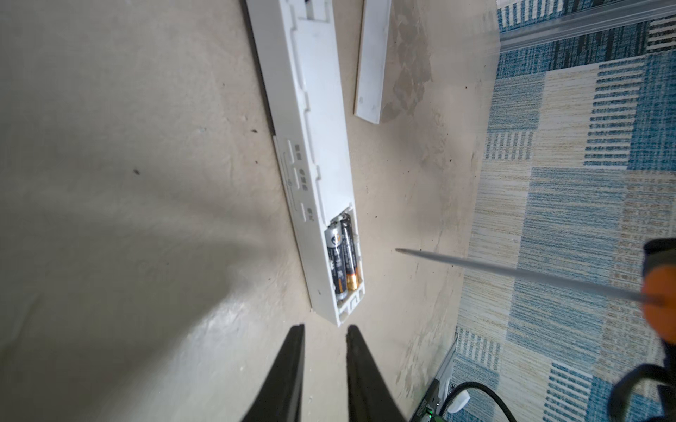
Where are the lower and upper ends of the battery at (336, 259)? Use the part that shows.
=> (341, 299) and (331, 222)
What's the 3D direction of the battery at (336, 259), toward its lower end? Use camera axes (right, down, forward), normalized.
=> [0.11, 0.89, 0.43]
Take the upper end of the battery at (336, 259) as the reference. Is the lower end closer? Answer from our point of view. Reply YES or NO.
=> NO
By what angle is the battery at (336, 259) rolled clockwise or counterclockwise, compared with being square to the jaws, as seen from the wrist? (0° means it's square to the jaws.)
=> CCW by 8°
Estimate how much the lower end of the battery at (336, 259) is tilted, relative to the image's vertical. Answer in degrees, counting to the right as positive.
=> 7
